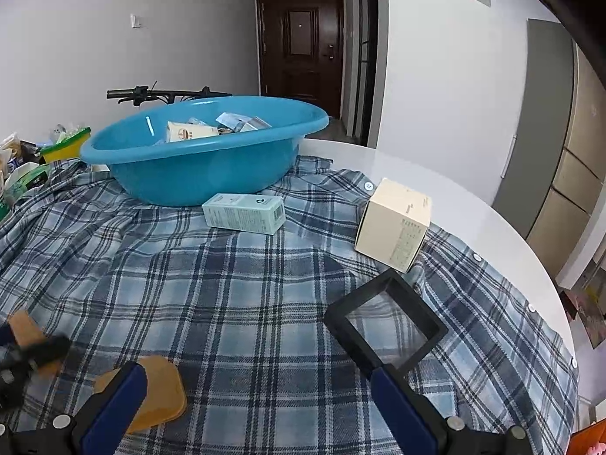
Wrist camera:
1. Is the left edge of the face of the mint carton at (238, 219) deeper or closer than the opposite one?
deeper
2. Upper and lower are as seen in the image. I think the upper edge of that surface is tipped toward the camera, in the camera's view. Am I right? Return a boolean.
true
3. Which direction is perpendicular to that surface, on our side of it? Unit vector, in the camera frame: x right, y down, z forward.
[-0.38, 0.49, -0.79]
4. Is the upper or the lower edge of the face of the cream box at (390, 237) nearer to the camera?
upper
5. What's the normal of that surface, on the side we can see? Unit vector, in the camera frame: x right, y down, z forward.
[-0.46, 0.51, -0.73]
